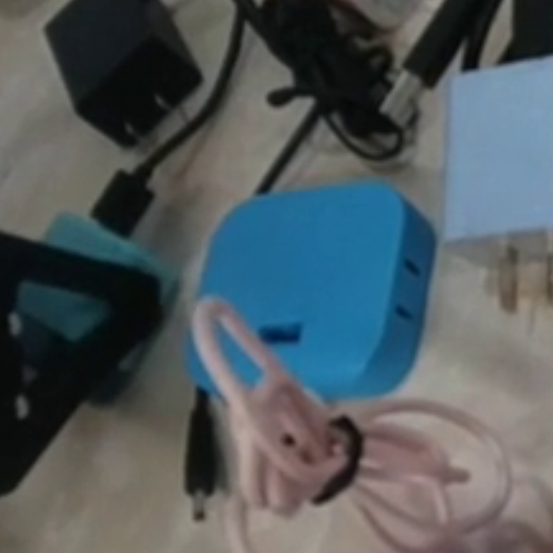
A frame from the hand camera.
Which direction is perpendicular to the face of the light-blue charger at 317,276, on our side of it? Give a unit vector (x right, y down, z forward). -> x=-0.60, y=-0.41, z=-0.69
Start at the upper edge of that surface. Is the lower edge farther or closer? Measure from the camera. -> Closer
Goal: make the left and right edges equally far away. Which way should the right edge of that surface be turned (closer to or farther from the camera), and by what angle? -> Turn it farther from the camera by 39°
